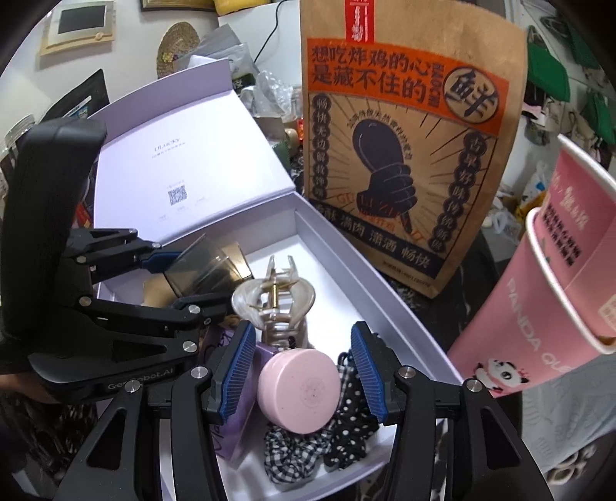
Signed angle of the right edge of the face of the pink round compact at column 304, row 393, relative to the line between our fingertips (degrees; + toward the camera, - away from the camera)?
-34

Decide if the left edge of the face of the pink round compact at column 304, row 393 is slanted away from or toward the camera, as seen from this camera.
toward the camera

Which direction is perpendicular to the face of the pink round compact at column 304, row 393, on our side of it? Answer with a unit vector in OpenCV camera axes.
x=0.58, y=-0.39, z=-0.71

